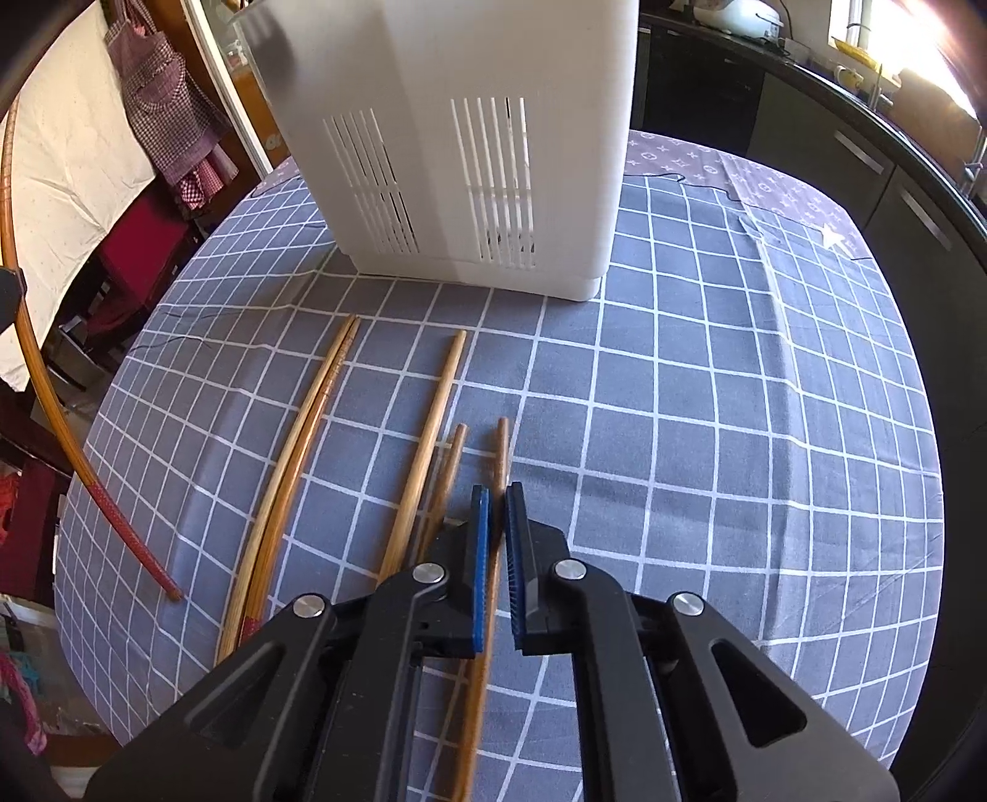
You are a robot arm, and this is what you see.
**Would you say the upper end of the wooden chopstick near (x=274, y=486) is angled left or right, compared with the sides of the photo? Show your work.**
Ends: upper (x=354, y=315); lower (x=223, y=665)
Result: Right

